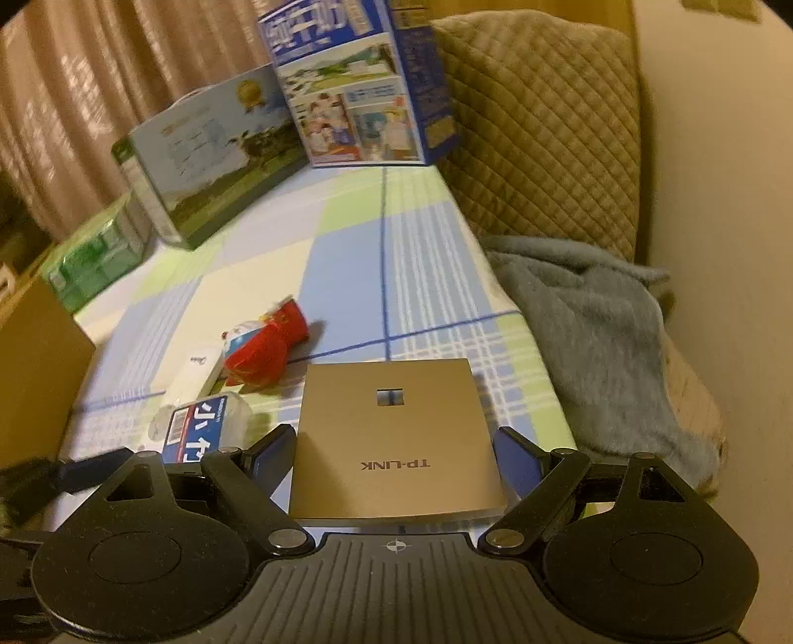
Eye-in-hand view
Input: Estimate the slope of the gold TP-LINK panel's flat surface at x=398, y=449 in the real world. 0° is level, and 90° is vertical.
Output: 13°
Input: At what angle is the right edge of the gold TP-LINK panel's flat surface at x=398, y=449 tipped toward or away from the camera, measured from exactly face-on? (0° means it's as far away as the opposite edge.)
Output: 0°
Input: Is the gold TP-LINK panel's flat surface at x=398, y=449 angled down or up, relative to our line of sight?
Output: up
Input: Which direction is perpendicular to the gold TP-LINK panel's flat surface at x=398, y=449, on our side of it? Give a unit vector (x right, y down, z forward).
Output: [0.00, -0.71, -0.70]
